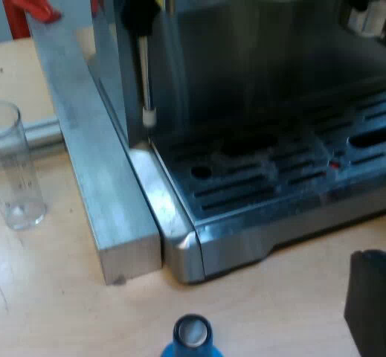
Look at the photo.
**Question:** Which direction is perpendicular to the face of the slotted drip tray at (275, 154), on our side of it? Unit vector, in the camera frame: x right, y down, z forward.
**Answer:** (0.02, -0.70, -0.72)

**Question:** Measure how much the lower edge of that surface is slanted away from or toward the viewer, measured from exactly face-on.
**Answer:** Toward by 48 deg

